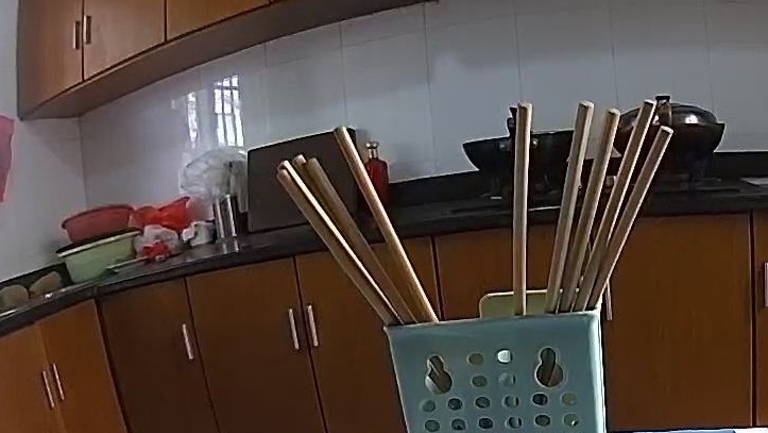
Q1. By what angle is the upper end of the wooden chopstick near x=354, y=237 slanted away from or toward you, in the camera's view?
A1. Toward me by 14°.

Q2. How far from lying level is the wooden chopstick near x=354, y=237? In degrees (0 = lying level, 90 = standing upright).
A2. 63°.

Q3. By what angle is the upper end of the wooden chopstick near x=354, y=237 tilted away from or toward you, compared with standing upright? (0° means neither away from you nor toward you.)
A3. Toward me by 11°.

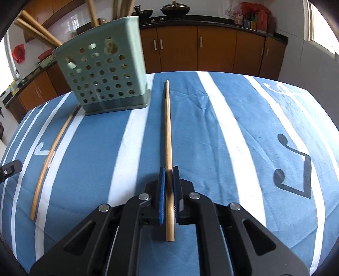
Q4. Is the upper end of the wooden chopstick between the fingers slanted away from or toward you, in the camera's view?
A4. Away from me.

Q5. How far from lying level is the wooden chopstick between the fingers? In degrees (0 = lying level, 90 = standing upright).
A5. 1°.

